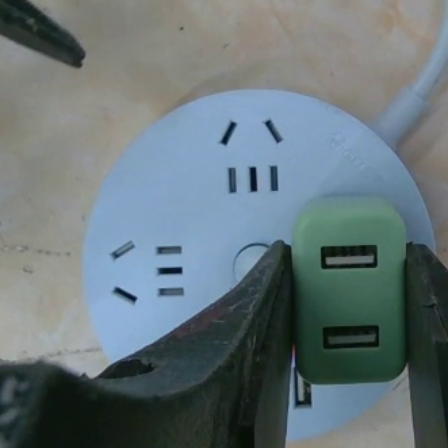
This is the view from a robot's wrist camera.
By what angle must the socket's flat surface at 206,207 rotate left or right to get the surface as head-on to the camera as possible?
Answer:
turn it 16° right
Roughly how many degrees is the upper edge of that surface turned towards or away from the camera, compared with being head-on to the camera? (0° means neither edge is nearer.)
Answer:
3° towards
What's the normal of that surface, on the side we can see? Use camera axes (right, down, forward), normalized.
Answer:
x=-0.24, y=0.08, z=-0.97
